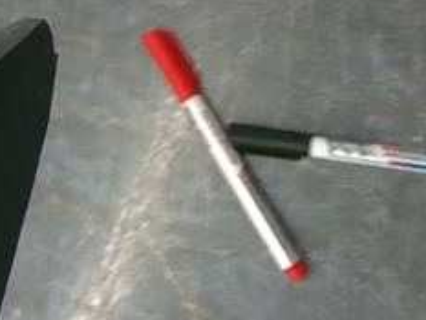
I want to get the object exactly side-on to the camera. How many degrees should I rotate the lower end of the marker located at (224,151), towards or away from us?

Turn it 8 deg away from us

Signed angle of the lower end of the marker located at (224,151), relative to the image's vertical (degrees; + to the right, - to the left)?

30

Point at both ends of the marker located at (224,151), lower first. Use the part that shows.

(300,281) and (152,29)

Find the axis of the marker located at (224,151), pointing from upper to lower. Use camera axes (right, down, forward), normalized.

(0.51, 0.85, -0.13)

